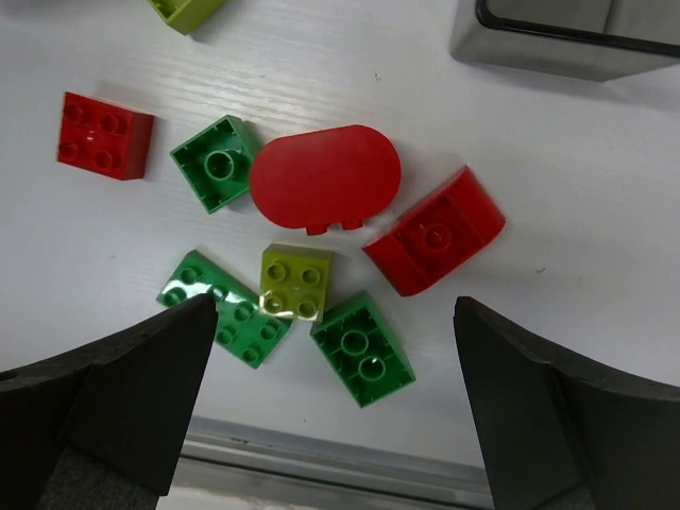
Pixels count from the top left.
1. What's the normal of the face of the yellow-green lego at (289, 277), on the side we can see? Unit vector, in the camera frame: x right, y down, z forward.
[-0.05, 0.19, -0.98]
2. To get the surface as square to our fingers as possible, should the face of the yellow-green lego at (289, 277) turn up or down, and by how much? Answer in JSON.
{"turn": "down", "degrees": 39}
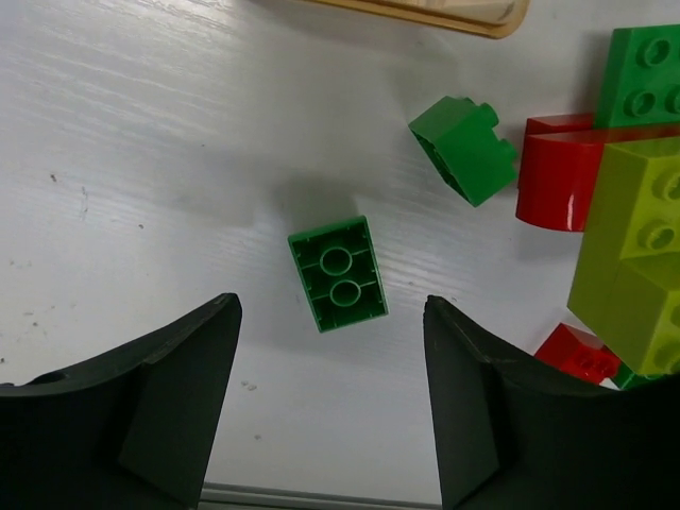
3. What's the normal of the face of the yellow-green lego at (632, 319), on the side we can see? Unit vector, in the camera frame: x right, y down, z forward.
[-0.99, 0.10, -0.10]
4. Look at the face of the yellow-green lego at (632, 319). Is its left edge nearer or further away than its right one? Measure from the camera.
Further away.
